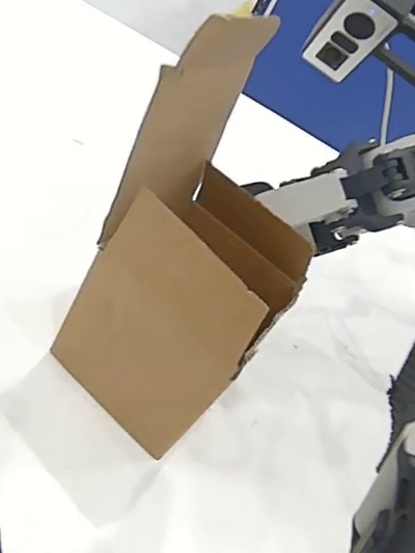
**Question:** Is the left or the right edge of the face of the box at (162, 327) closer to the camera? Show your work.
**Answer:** Normal (right, down, forward): x=-0.41, y=0.26, z=-0.87
Result: right

